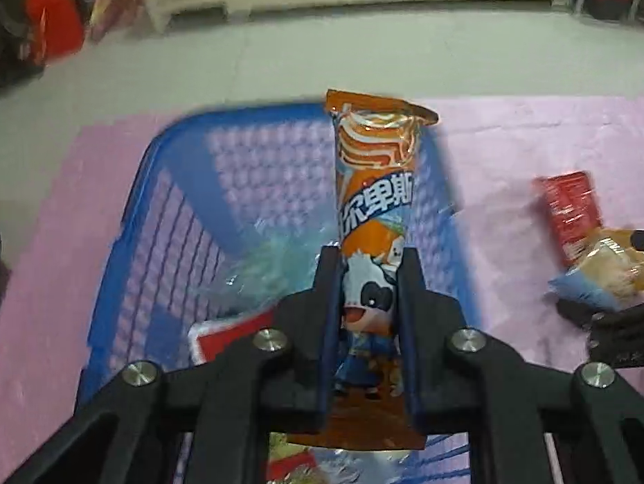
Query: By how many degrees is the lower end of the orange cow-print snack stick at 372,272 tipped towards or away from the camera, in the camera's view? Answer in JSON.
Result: {"direction": "towards", "degrees": 4}
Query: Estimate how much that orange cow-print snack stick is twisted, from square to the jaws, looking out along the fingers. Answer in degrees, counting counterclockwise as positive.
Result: -3
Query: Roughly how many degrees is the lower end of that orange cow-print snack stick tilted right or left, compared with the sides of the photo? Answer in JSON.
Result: {"direction": "left", "degrees": 2}
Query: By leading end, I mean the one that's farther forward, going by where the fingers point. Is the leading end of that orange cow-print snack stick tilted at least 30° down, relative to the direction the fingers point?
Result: no
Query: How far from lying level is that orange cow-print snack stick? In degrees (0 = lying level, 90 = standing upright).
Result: 26°
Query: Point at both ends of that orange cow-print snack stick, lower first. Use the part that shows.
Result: 365,450 and 378,91
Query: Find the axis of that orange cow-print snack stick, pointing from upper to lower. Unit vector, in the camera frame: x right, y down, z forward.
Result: [-0.06, 0.99, -0.12]
